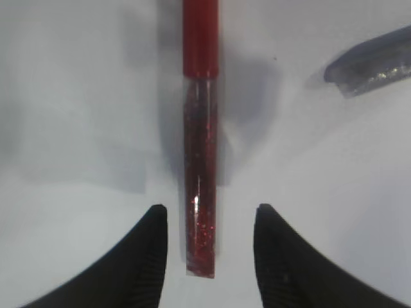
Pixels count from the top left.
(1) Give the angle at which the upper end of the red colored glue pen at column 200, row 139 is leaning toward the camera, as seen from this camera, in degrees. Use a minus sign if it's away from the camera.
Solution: 23
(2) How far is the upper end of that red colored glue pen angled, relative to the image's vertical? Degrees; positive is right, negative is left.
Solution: 0
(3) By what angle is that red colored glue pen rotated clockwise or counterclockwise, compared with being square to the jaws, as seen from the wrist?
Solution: 0°
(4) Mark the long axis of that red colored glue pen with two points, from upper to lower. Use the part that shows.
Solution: column 200, row 0 and column 201, row 277
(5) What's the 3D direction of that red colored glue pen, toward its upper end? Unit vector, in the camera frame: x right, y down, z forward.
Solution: [0.00, -0.93, -0.37]
